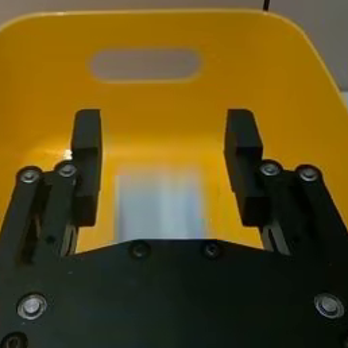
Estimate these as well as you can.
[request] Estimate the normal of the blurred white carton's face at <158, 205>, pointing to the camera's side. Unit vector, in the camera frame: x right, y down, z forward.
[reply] x=0.04, y=-0.58, z=-0.81
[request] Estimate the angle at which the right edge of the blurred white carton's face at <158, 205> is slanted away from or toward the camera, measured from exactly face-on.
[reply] 2° away from the camera.
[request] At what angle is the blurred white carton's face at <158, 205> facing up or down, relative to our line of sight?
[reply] 33° up.
